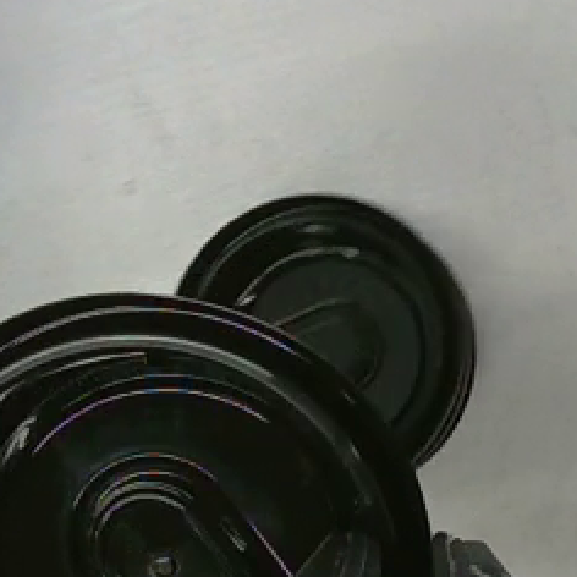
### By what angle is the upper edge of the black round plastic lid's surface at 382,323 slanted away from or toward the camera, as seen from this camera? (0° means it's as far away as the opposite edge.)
away by 1°

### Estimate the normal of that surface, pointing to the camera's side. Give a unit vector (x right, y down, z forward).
(-0.19, -0.05, -0.98)

